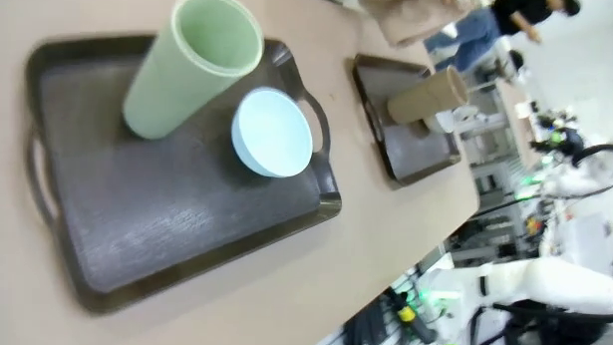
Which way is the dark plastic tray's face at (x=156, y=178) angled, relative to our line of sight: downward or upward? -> up
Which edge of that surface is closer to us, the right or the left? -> left
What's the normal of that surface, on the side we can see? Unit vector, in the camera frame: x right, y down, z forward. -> (0.68, -0.27, -0.68)
